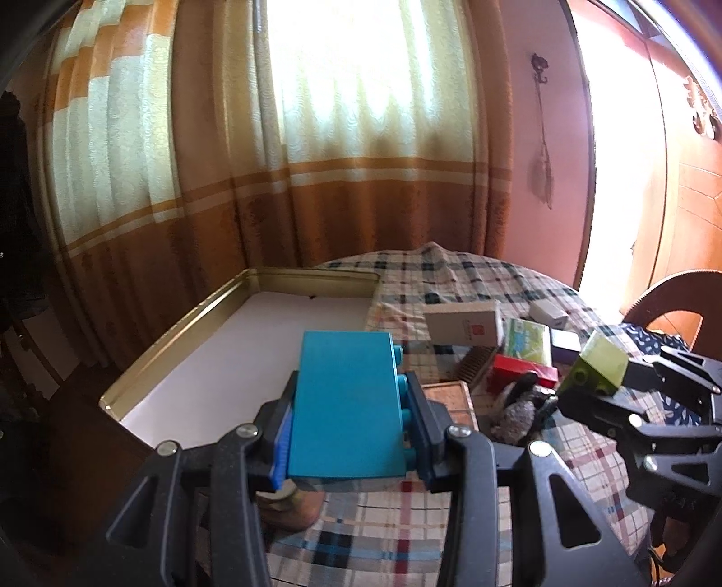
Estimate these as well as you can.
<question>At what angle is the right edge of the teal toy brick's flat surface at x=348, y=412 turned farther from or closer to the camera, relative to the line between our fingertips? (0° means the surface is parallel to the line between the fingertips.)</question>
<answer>1° closer</answer>
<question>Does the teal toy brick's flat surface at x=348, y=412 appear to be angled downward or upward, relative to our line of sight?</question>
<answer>up</answer>
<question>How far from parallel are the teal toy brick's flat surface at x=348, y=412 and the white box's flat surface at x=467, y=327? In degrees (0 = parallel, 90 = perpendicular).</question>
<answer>82°</answer>
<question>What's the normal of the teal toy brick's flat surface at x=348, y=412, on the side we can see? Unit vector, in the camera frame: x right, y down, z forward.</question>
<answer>x=0.02, y=-0.78, z=-0.63</answer>
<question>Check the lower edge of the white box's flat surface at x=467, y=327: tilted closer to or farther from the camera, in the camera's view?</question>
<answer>farther</answer>
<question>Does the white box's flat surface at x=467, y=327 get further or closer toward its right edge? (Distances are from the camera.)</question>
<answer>closer</answer>
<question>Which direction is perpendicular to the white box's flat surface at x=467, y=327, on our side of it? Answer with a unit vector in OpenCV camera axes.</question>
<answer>x=-0.53, y=0.40, z=-0.74</answer>
